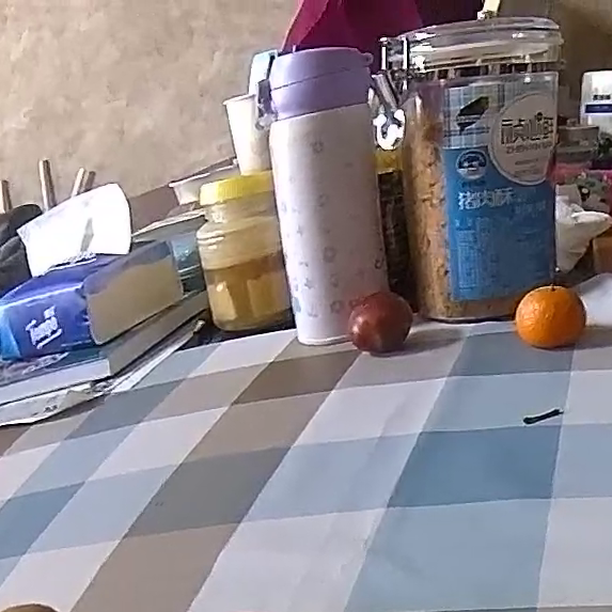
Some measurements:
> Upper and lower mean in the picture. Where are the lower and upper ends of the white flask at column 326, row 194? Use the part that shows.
column 337, row 343 and column 325, row 47
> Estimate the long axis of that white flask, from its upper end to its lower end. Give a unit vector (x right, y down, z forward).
(0.14, 0.97, 0.19)
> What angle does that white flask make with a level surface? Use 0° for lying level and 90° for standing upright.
85°
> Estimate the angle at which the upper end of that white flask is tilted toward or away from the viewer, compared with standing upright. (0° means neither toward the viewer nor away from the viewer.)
away from the viewer by 3°
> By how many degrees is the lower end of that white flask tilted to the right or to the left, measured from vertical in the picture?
to the right by 2°
